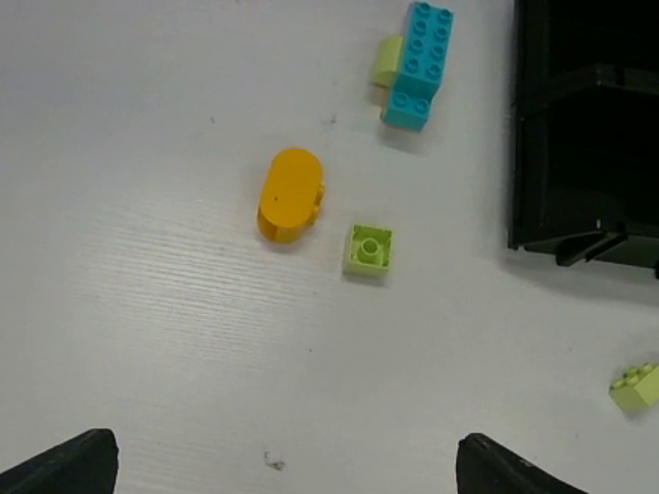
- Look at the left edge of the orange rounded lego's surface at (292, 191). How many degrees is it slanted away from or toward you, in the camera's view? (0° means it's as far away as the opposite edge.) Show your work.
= Normal (right, down, forward): [0.17, -0.31, -0.93]
Result: toward by 7 deg
